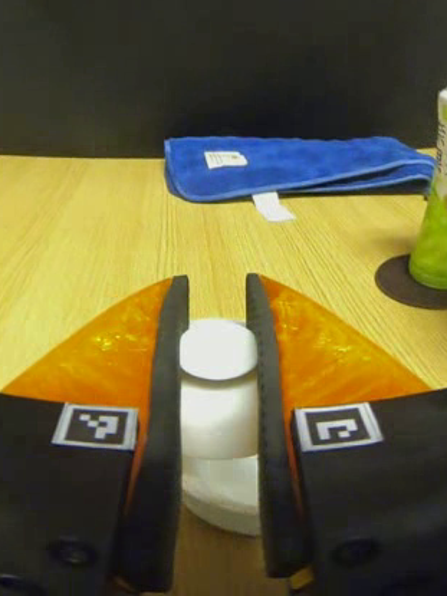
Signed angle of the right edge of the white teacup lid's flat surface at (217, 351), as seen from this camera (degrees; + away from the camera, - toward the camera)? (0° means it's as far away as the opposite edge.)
2

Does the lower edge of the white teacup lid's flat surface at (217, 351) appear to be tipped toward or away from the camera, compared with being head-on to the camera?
toward the camera

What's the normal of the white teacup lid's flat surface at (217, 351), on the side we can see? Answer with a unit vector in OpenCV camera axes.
[0.04, -0.74, -0.68]

